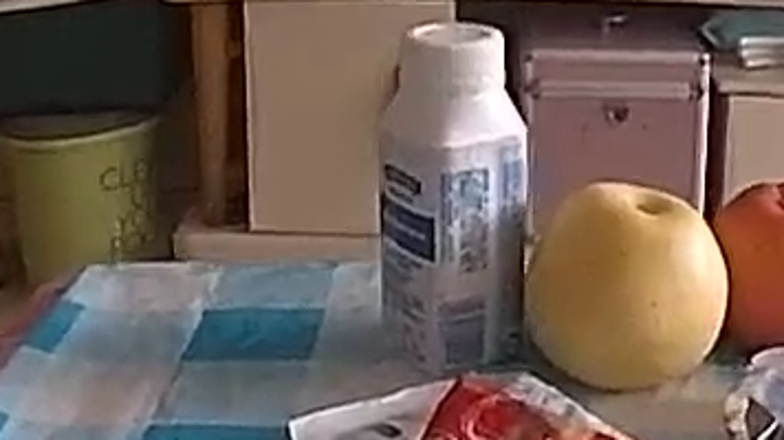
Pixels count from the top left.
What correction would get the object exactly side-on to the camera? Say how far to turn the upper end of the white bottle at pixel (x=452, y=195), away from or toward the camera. turn it 15° away from the camera
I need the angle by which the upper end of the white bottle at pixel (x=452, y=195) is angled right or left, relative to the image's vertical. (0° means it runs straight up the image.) 0°
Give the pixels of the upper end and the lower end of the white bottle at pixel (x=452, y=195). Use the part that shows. (x=451, y=16) and (x=451, y=375)
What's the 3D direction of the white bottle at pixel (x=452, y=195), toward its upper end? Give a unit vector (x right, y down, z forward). x=-0.01, y=-0.96, z=-0.26
